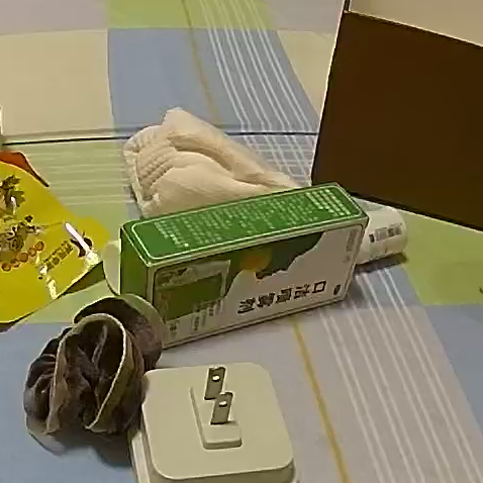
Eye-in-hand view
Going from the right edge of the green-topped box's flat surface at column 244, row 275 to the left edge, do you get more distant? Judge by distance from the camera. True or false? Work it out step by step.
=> Normal (right, down, forward): x=0.47, y=0.58, z=-0.67
Result: False
